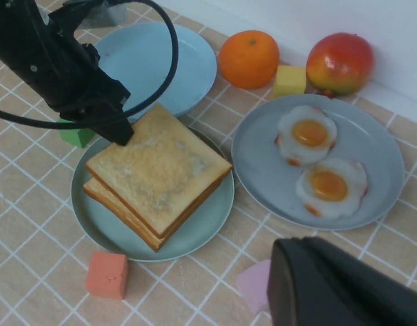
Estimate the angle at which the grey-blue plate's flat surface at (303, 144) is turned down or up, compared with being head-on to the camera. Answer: up by 35 degrees
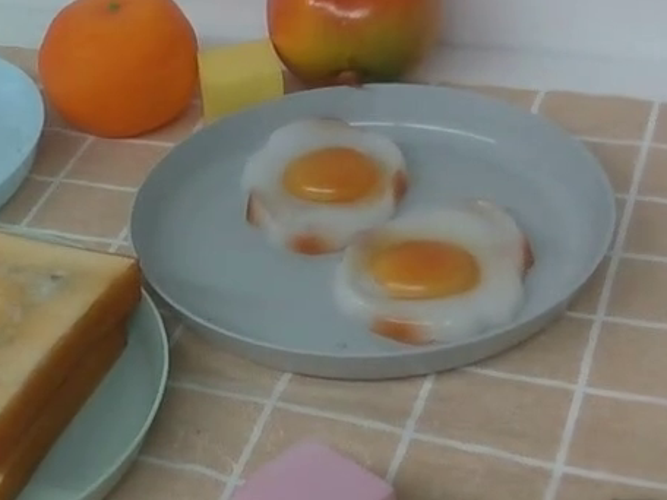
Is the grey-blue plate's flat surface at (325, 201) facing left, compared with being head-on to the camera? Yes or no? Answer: yes
